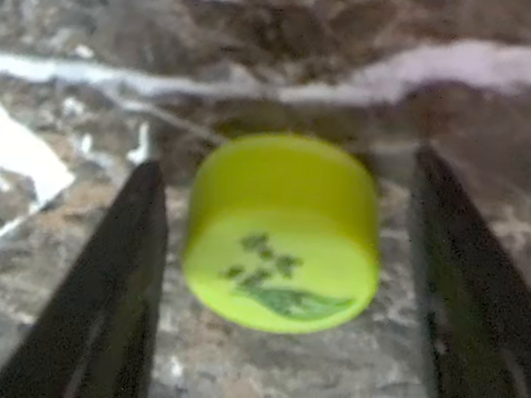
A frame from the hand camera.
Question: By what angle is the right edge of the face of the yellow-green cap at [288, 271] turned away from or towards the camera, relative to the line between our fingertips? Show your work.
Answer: Normal (right, down, forward): [-0.07, 0.79, -0.61]
Line between the fingertips: [1.00, 0.02, -0.03]
Result: towards by 2°

